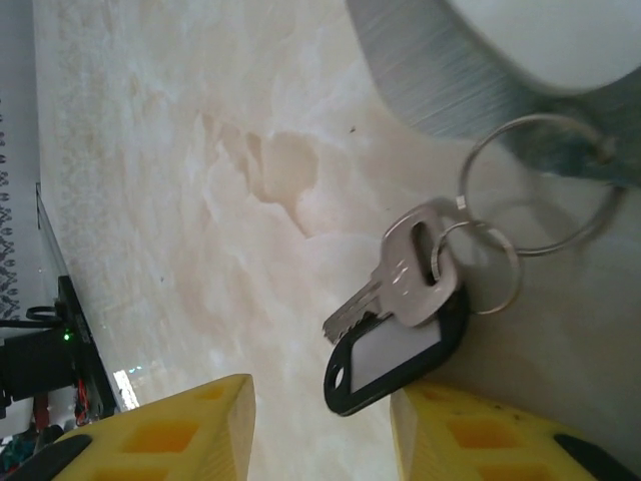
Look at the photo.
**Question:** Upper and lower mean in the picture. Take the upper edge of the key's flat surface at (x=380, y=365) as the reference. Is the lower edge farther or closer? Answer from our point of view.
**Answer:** Closer.

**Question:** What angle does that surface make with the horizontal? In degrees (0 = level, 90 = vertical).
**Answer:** 27°.

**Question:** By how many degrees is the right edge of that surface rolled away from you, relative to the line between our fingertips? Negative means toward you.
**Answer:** -54

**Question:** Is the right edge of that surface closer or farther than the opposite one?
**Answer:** Closer.

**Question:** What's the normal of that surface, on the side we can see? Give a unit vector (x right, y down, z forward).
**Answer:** [-0.81, -0.34, -0.47]

